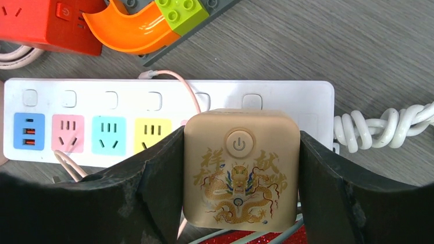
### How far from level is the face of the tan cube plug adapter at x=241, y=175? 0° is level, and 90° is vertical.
7 deg

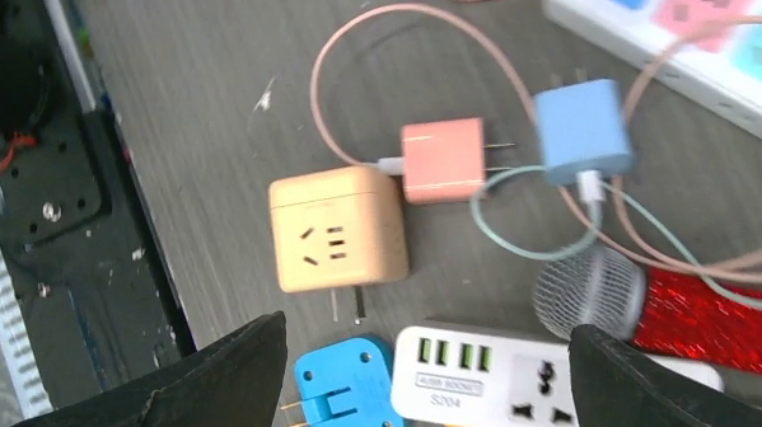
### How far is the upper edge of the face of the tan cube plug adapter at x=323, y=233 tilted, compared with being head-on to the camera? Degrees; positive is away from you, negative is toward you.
4

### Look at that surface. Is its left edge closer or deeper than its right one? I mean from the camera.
deeper

